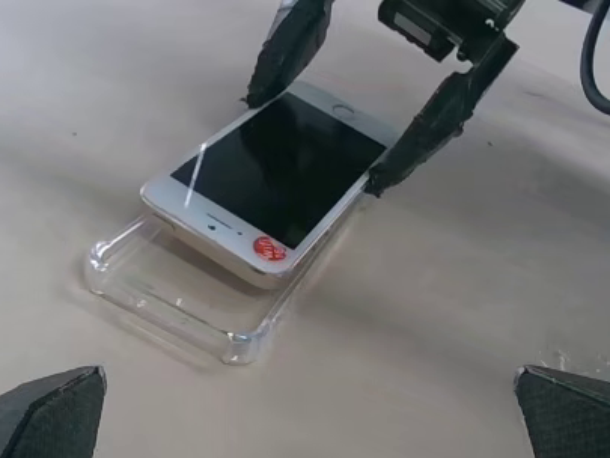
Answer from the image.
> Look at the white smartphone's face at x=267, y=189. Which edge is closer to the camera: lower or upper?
lower
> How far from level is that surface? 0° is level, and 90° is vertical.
3°
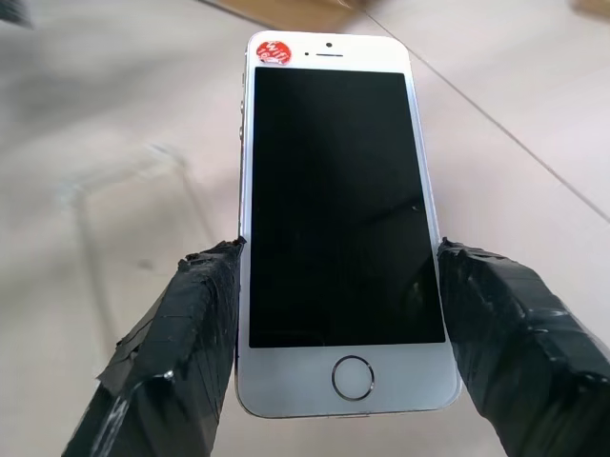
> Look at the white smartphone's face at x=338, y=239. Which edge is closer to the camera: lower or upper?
lower
